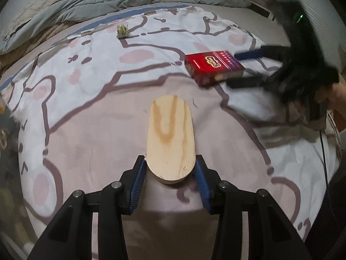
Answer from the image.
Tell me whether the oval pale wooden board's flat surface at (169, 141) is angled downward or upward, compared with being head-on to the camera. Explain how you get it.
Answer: Normal (right, down, forward): (0.08, -0.51, -0.86)
Result: up
